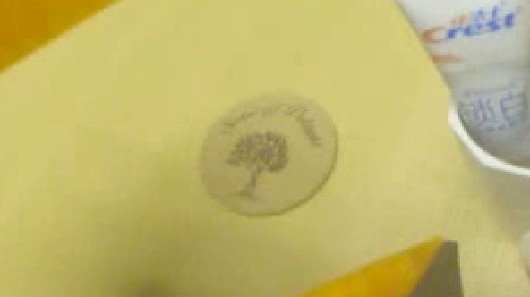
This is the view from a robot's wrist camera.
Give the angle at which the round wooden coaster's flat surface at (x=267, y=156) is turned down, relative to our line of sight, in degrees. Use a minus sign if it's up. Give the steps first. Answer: Normal (right, down, forward): (-0.41, -0.53, -0.74)
Result: -34
